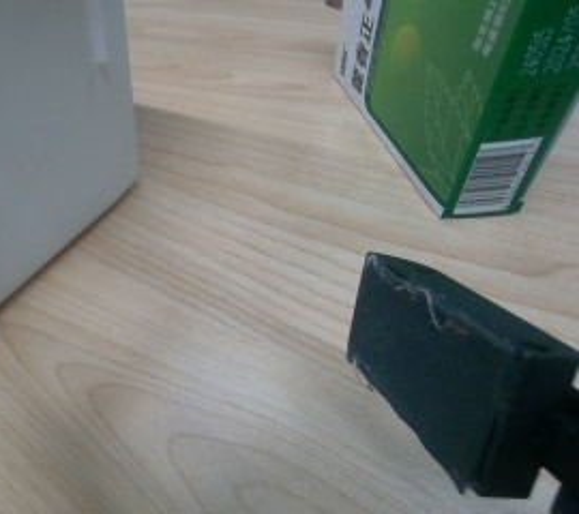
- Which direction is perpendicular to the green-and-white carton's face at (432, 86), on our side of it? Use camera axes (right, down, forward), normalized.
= [-0.97, 0.10, -0.22]
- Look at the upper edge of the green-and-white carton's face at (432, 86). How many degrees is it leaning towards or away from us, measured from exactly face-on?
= 5° towards us
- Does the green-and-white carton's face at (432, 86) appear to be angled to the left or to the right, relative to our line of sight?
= to the left
